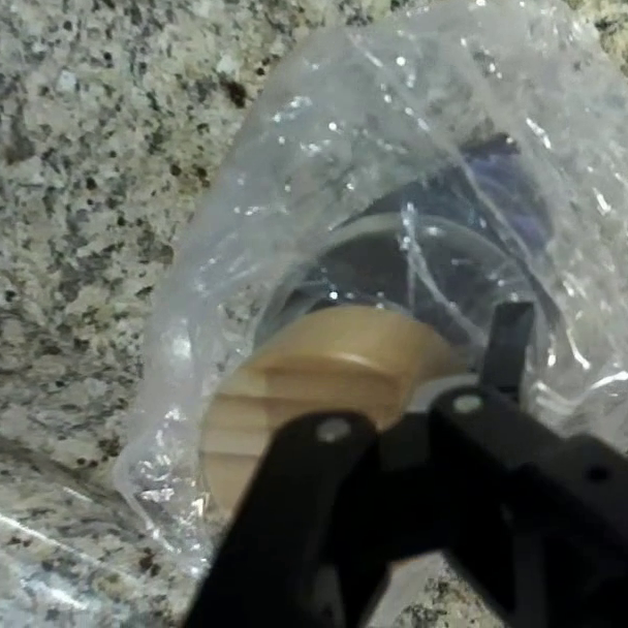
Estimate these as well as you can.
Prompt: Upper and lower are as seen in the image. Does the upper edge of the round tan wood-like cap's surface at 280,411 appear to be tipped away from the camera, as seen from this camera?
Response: no

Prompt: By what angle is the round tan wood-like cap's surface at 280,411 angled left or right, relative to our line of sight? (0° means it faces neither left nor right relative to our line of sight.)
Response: left by 24°

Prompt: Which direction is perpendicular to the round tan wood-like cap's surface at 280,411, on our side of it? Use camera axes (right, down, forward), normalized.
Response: x=-0.35, y=0.31, z=-0.88

